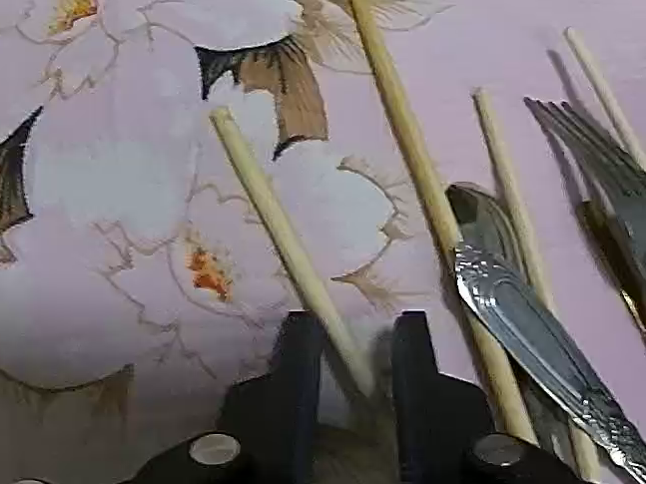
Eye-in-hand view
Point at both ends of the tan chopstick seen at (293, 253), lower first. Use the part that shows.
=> (374, 396) and (216, 109)
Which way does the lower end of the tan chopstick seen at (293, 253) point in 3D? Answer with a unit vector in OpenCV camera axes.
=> x=0.48, y=0.86, z=-0.18
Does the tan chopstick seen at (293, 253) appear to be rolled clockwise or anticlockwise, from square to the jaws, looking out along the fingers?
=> anticlockwise
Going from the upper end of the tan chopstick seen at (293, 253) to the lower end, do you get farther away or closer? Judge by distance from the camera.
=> closer
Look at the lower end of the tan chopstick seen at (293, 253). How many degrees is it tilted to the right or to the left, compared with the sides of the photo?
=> 29° right
